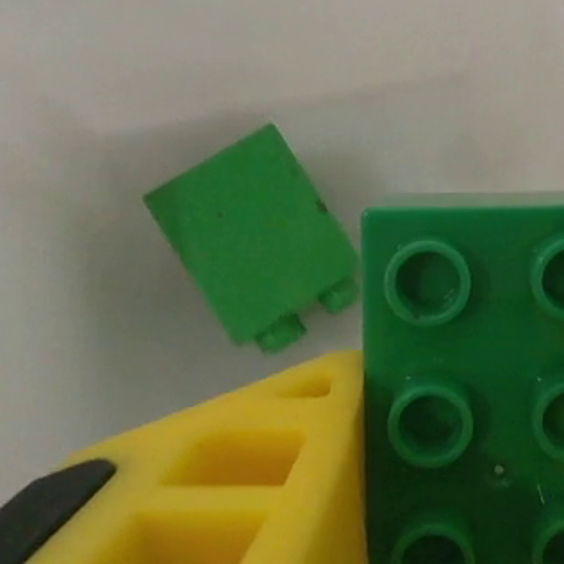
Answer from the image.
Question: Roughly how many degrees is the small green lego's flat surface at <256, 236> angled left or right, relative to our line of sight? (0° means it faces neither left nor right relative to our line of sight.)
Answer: left by 7°

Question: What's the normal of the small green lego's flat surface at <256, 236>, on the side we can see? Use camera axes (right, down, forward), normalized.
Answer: (-0.09, -0.07, -0.99)

